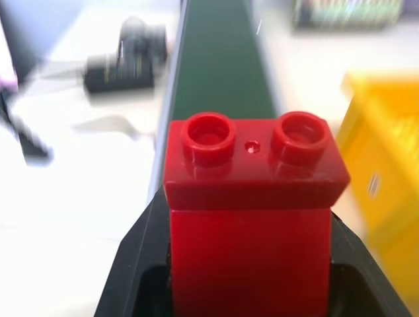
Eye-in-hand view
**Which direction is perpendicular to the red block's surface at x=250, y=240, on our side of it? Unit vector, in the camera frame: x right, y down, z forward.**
[0.02, 0.06, -1.00]

